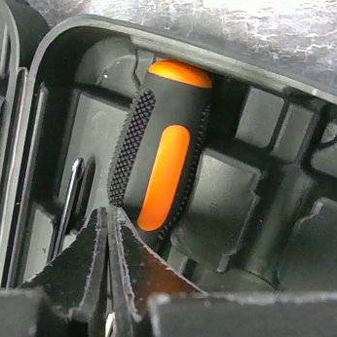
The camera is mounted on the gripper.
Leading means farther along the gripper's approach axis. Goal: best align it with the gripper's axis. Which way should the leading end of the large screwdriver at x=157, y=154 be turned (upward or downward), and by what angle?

Turn it 50 degrees down

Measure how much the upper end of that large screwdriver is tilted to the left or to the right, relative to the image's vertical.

12 degrees right

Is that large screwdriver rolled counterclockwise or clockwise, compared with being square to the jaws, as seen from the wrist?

CW

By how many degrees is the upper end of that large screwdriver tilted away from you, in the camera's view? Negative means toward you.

-7

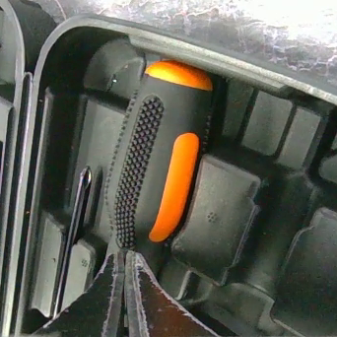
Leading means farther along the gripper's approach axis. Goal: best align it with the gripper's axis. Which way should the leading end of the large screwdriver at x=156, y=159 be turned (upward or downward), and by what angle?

Turn it 59 degrees down

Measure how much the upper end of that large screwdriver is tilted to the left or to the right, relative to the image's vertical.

15 degrees right

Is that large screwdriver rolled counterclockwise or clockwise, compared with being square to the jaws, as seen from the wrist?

CW

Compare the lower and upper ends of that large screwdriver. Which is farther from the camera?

Lower

